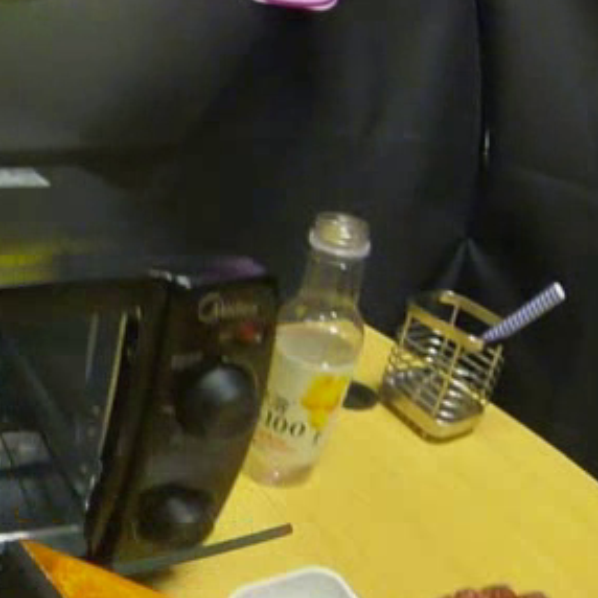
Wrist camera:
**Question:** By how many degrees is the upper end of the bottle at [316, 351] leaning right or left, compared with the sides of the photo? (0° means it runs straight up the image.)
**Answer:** 12 degrees right

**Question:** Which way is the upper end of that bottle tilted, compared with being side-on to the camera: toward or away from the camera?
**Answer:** Toward

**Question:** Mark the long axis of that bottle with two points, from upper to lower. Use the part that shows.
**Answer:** [337, 212] and [278, 487]

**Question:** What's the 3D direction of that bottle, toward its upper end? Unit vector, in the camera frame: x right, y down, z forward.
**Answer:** x=0.15, y=-0.98, z=-0.12

